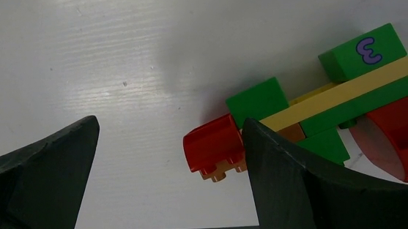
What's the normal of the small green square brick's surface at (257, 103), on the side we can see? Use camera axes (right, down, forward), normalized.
[-0.17, -0.03, -0.98]
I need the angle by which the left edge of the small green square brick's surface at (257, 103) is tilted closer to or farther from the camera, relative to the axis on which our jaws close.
14° farther from the camera.
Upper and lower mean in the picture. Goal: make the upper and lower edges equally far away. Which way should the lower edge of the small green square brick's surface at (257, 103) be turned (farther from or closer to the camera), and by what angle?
Turn it 4° farther from the camera.
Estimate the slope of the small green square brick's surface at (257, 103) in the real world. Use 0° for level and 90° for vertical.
25°.
